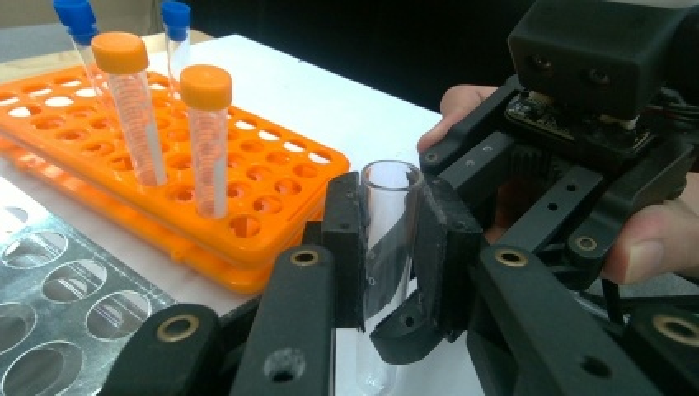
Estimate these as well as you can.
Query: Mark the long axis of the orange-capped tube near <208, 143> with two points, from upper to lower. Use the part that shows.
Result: <206, 65> and <210, 217>
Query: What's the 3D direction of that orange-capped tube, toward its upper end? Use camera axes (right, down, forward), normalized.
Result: (0.25, -0.68, -0.69)
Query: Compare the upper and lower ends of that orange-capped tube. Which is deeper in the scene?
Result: lower
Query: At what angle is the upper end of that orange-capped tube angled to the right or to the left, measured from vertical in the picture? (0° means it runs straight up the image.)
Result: left by 1°
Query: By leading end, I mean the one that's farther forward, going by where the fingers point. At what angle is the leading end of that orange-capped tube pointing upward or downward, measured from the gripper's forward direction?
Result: down by 62°
